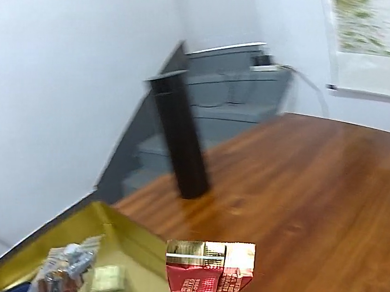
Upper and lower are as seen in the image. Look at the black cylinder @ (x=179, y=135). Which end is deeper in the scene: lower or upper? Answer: Lower
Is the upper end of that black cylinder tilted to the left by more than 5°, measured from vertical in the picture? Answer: Yep
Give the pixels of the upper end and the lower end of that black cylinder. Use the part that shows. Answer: (x=162, y=74) and (x=196, y=197)
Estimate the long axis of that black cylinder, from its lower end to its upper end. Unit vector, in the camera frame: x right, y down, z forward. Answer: (-0.23, -0.92, -0.32)
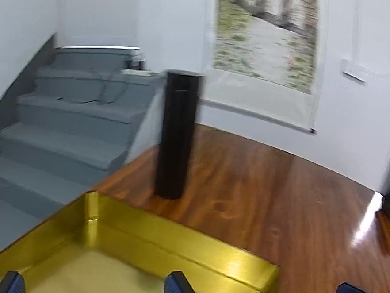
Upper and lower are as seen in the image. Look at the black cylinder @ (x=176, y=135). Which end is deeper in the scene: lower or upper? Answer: Lower
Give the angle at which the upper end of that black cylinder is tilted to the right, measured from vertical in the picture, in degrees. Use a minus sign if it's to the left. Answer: 8
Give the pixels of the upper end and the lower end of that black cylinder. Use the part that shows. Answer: (x=184, y=71) and (x=166, y=198)
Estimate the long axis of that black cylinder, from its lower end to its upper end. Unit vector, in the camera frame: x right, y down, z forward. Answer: (0.18, -0.93, -0.33)
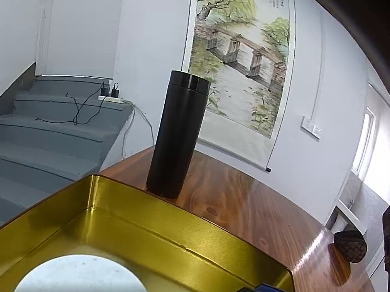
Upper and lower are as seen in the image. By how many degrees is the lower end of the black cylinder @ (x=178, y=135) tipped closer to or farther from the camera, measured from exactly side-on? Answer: 9° farther
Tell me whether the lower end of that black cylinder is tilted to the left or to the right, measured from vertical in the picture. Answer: Left
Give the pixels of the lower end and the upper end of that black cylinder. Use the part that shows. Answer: (x=163, y=196) and (x=190, y=74)
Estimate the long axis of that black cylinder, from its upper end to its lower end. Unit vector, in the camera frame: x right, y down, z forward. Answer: (-0.29, 0.94, 0.17)
